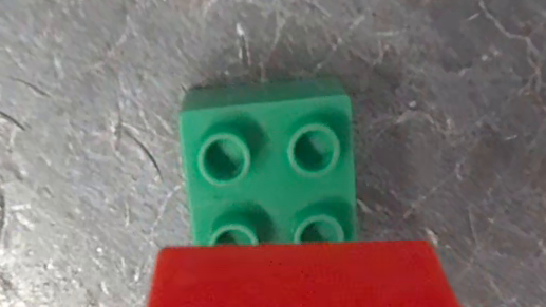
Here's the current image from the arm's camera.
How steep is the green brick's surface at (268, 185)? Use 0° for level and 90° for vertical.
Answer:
4°.
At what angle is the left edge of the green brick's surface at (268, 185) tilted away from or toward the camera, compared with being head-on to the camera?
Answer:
Toward by 3°.
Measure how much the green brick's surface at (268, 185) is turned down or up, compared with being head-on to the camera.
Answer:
Down by 13°.
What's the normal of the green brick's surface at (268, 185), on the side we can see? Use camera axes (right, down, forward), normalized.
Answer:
[0.06, 0.19, -0.98]
